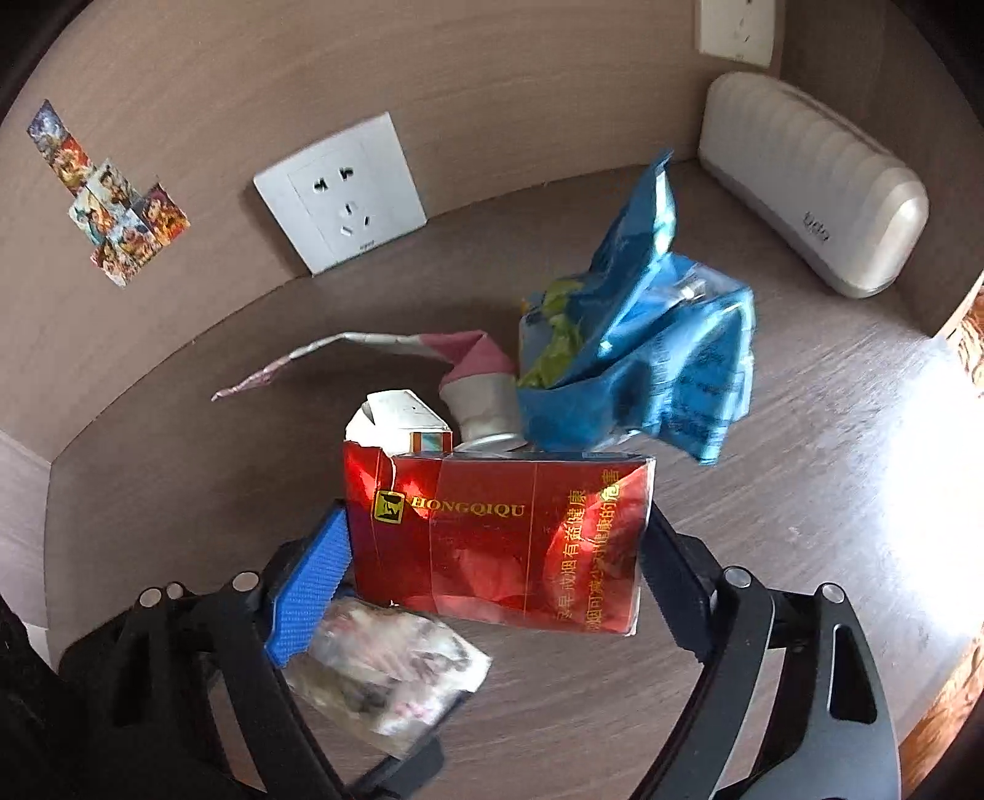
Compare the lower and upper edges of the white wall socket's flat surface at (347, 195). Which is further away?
Lower.
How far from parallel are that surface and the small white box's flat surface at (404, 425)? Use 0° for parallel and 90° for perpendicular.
48 degrees.
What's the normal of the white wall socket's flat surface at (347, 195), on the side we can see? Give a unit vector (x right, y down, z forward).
[0.34, 0.80, -0.50]
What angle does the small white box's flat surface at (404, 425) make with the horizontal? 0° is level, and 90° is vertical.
48 degrees.
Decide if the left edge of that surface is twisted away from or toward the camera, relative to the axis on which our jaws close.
Toward.
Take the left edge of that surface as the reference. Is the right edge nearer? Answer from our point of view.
No.
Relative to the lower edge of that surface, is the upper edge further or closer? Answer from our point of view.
Closer.
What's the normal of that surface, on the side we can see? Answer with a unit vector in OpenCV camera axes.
[0.43, 0.10, -0.90]
